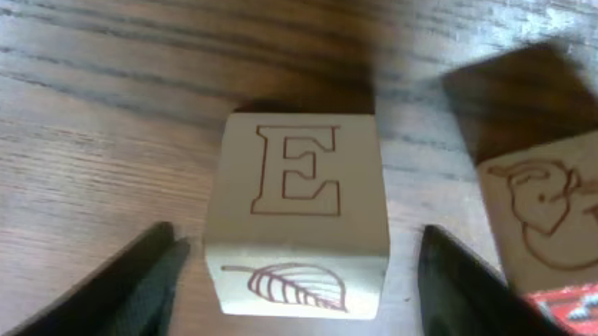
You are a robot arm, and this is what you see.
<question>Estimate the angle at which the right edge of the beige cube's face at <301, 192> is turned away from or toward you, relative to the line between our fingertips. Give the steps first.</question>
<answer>Normal (right, down, forward): (-0.01, -0.57, -0.82)
Line between the fingertips: (1.00, 0.01, 0.00)
Result: toward me by 1°</answer>
